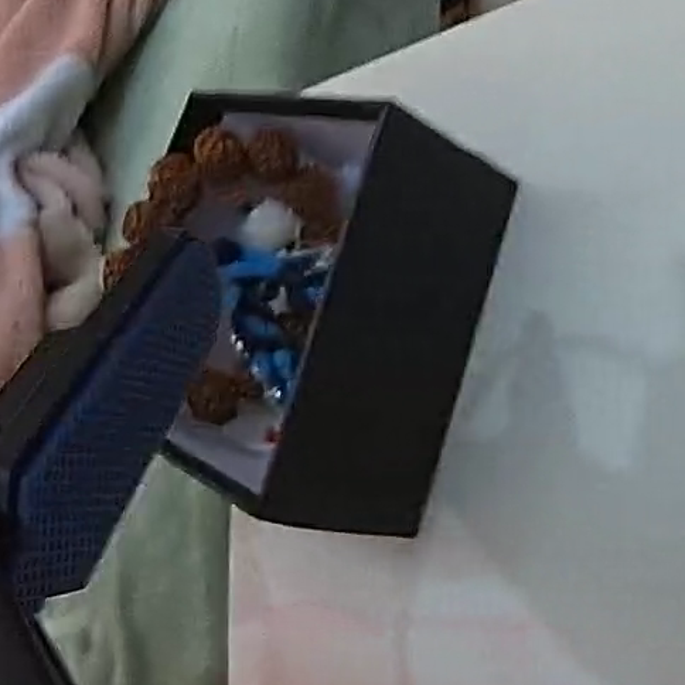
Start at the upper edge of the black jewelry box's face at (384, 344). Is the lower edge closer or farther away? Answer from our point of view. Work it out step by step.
Normal (right, down, forward): x=0.65, y=0.21, z=-0.73
Result: Farther away.
